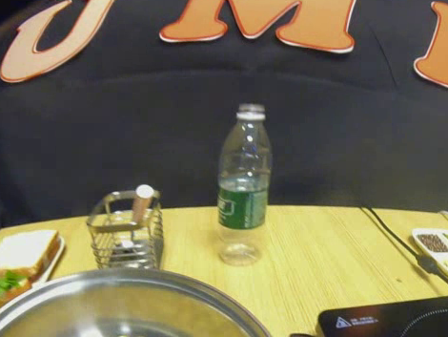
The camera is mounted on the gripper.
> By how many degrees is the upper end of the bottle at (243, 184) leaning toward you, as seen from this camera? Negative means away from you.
8
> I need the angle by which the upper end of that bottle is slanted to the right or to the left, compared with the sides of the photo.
4° to the right
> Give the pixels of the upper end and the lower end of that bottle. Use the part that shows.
(251, 104) and (240, 264)
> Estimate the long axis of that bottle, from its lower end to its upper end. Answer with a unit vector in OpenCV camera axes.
x=0.03, y=-1.00, z=-0.08
